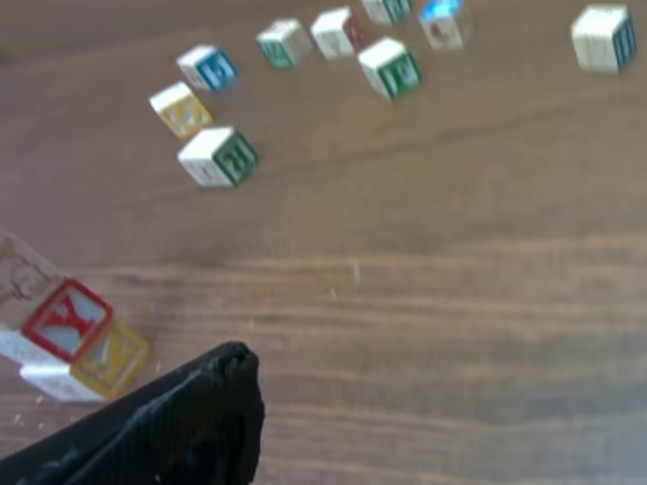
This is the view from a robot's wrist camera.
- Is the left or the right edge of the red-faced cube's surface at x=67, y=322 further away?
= Right
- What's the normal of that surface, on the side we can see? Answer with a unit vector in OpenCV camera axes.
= (0.80, 0.01, -0.60)
